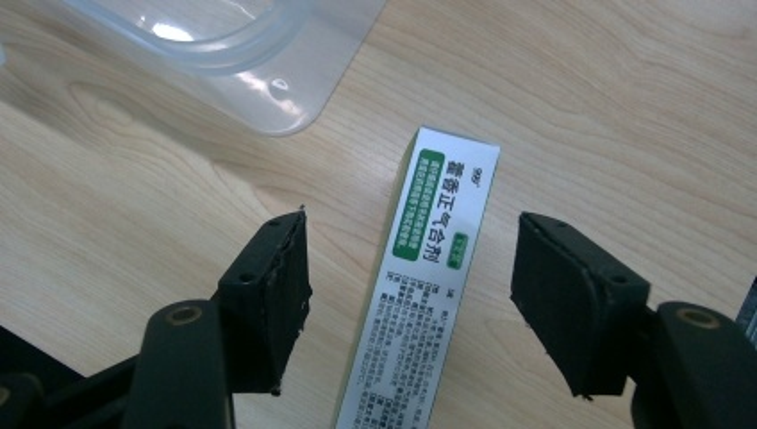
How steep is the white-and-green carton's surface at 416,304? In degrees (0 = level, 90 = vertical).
1 degree
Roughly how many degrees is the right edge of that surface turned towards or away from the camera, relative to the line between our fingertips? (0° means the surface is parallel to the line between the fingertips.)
towards the camera by 1 degree
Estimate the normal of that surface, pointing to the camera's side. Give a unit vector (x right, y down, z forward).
[-0.01, -0.07, -1.00]
